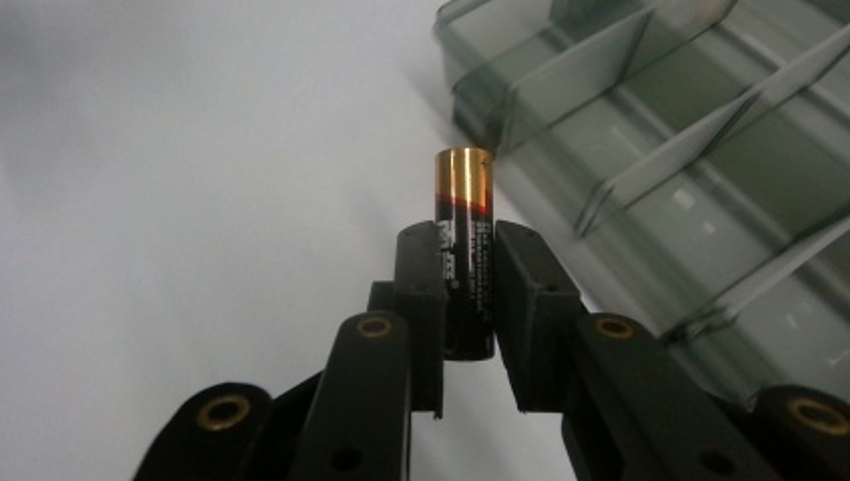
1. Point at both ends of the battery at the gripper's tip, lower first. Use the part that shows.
(468,359) and (465,148)
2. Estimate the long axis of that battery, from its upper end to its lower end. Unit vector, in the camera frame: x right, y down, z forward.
[0.00, 0.99, -0.13]
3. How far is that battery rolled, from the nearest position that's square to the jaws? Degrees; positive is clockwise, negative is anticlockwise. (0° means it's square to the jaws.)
0
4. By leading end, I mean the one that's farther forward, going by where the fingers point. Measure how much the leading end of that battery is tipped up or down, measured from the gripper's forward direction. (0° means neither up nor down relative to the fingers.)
Up by 65°
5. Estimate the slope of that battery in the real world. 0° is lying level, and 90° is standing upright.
14°
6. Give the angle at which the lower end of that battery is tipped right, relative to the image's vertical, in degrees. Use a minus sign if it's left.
1
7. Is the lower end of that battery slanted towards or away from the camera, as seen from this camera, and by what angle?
Towards by 6°
